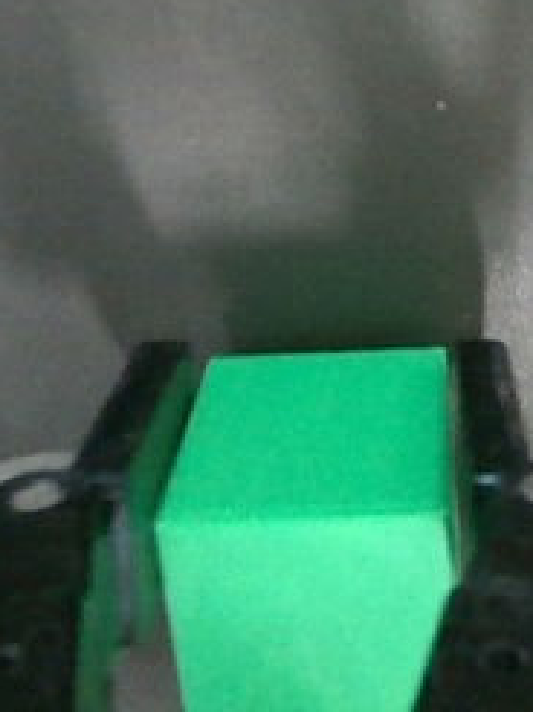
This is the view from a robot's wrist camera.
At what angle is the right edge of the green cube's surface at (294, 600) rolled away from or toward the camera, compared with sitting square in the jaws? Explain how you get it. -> Normal (right, down, forward): (-0.12, 0.47, -0.87)
Line between the fingertips: (0.99, 0.00, -0.12)
Result: 1° toward.
